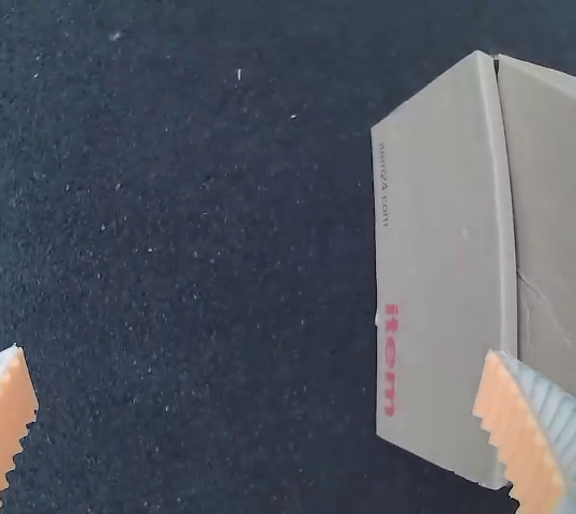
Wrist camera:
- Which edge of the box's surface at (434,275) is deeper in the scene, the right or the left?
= the left edge
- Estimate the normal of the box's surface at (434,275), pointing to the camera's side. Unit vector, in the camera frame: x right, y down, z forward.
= [-0.96, 0.05, -0.27]
